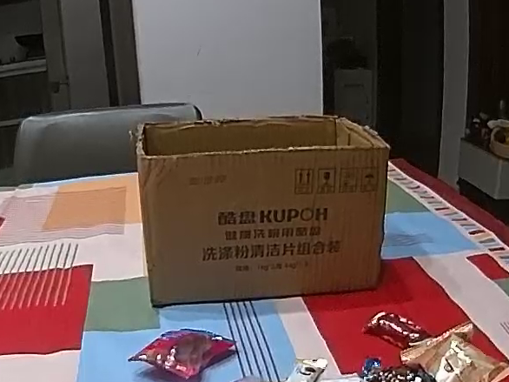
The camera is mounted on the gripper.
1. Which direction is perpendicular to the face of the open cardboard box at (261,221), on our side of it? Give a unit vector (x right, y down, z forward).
x=0.17, y=0.34, z=-0.92
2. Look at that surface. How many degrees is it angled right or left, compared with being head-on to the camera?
right by 11°
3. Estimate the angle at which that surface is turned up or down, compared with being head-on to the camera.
down by 24°
